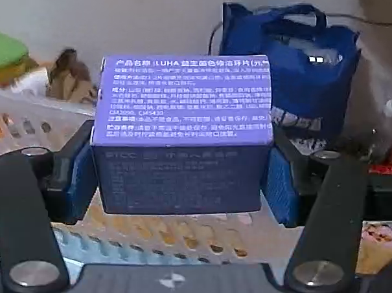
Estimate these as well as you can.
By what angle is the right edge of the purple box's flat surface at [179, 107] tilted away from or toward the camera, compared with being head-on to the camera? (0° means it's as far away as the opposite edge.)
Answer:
2° toward
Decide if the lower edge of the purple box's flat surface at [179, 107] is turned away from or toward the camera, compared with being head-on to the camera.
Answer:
Toward
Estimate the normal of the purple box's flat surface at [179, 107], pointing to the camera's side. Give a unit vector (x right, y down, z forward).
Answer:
(-0.01, -0.53, -0.85)
